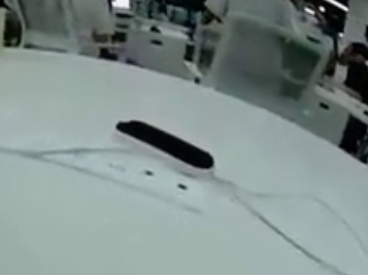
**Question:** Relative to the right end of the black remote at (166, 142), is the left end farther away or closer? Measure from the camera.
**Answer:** Farther away

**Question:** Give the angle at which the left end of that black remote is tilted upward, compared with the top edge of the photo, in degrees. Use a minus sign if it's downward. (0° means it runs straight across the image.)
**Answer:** 26

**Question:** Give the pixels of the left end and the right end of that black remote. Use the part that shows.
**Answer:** (118, 121) and (213, 166)

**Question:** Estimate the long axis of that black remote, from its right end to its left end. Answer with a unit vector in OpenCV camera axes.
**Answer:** [-0.85, -0.38, 0.37]

